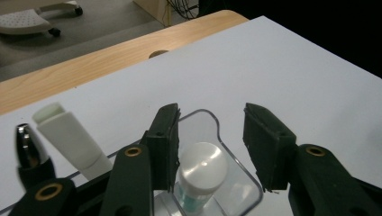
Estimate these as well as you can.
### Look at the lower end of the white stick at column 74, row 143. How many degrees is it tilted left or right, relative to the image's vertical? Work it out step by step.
Ends: lower column 101, row 176; upper column 44, row 106
Result: Right by 39 degrees

